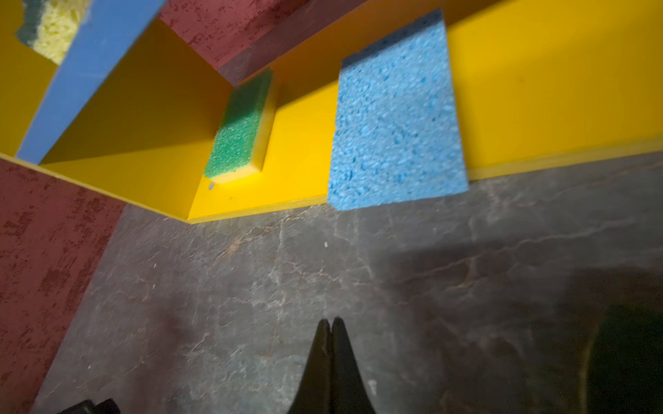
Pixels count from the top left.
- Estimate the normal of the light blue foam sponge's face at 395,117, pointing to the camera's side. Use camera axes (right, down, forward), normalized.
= x=-0.53, y=-0.36, z=-0.77
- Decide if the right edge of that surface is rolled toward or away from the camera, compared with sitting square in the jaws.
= Toward the camera.
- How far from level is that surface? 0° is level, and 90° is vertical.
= 1 degree.
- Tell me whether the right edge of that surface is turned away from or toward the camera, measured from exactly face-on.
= Toward the camera.
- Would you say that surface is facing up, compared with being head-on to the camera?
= Yes.
